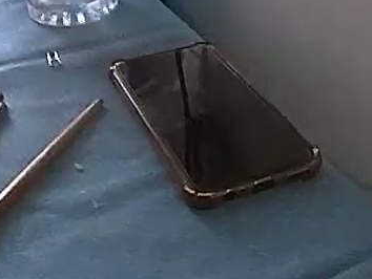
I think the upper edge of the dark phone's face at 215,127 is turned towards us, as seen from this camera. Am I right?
no

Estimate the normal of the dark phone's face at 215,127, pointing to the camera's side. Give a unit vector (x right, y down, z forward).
(-0.05, -0.82, -0.57)

